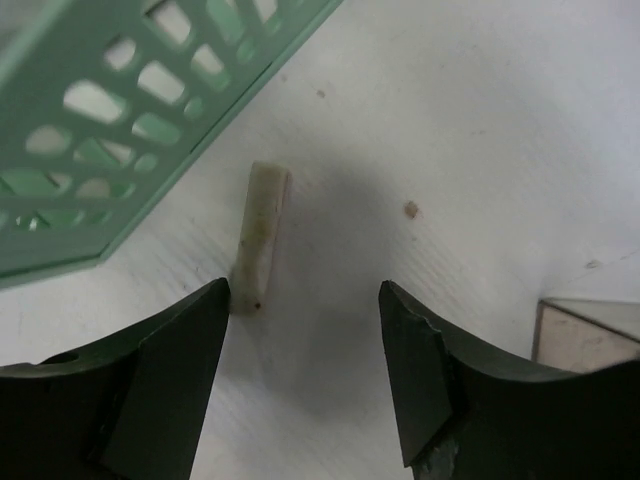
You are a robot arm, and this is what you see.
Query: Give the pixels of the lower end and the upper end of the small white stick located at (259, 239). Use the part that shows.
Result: (243, 315) and (275, 164)
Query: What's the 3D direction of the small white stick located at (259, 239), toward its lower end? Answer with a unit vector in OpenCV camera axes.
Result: [-0.23, 0.96, 0.14]
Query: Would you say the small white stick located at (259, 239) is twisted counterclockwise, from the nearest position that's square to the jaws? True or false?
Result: False.
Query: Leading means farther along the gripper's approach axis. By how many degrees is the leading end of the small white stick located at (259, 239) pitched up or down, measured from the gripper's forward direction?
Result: 48° up.
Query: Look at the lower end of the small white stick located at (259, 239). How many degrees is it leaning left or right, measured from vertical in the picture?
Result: 12° left.
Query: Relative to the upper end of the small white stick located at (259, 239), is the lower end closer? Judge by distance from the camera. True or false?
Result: False.
